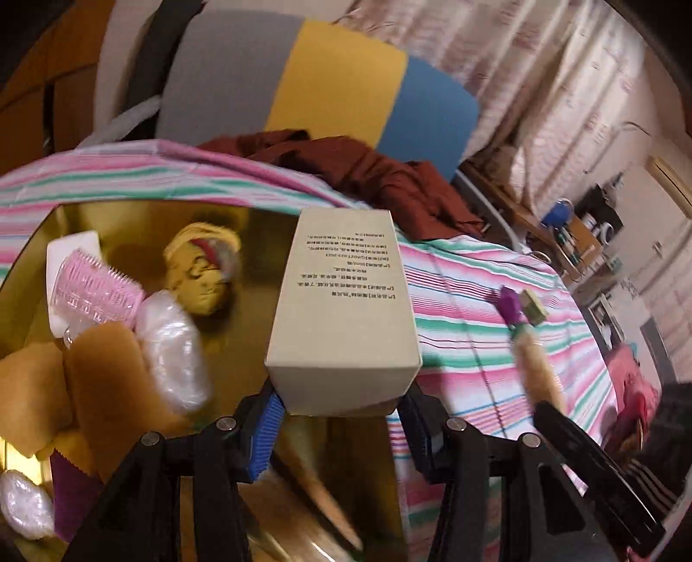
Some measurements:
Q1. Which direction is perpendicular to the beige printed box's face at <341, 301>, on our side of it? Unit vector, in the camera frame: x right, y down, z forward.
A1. [0.09, -0.68, -0.73]

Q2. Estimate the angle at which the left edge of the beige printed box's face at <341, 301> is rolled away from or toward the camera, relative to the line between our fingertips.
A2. toward by 3 degrees

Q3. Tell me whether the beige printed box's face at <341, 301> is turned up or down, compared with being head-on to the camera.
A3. up

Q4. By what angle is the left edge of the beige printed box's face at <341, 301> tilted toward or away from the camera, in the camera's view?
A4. toward by 6 degrees

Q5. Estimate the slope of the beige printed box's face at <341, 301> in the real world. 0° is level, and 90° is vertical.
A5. 17 degrees

